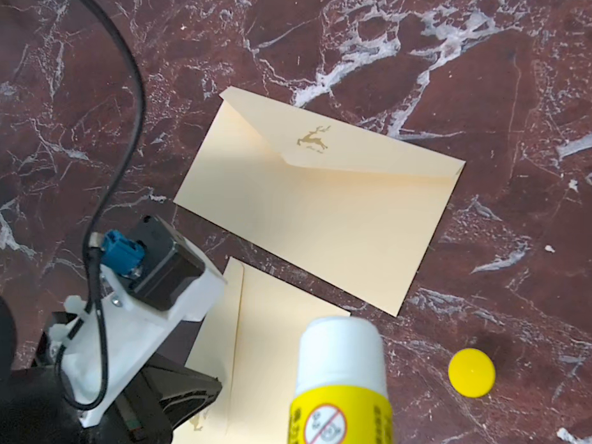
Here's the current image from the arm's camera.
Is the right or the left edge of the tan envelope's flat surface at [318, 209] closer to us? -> Right.
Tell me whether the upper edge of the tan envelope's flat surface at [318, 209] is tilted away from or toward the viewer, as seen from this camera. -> Away.
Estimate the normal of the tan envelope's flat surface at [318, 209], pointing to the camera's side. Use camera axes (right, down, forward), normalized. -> (-0.43, -0.32, -0.85)
